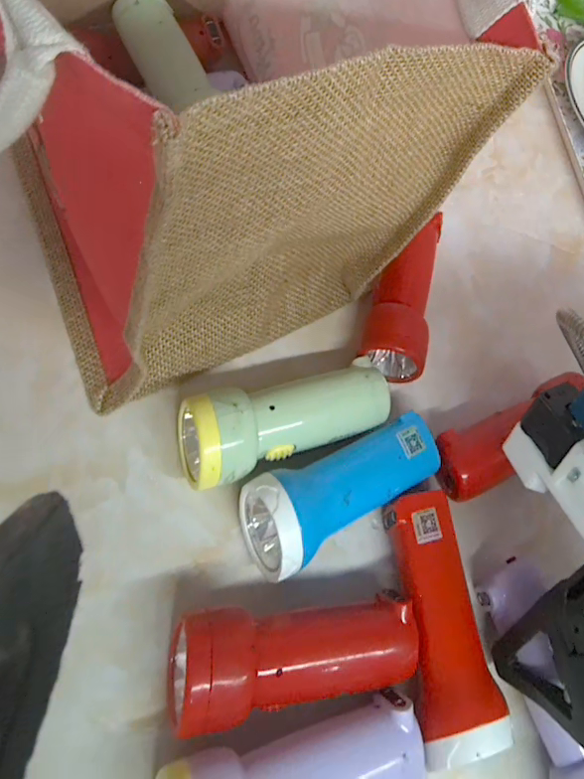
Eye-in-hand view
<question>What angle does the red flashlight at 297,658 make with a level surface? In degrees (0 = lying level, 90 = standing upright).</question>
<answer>5°</answer>
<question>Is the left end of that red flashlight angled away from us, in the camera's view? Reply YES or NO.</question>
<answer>NO</answer>
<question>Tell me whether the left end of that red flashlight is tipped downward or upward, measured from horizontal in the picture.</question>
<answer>Downward</answer>
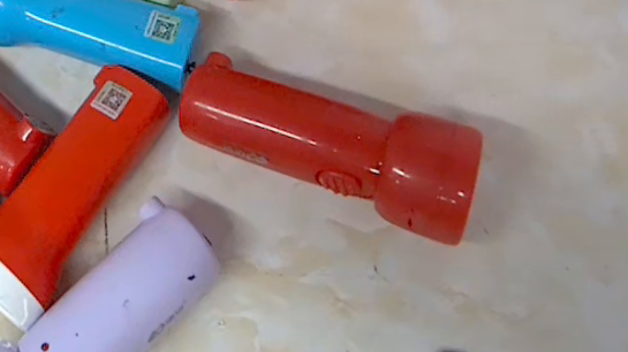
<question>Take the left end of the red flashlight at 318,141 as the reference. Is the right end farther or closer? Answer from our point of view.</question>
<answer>Closer</answer>
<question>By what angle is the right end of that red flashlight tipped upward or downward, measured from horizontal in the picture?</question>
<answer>19° downward</answer>
